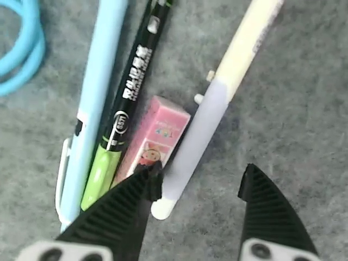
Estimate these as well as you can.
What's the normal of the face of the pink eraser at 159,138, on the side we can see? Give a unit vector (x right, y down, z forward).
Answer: [0.10, 0.38, -0.92]
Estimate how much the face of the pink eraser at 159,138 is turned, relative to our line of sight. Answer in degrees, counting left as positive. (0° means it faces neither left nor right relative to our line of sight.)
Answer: -3
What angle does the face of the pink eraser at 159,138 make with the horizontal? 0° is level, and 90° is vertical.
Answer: 7 degrees
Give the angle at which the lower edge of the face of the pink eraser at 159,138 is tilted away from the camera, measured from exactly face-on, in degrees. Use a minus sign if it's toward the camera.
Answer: 24
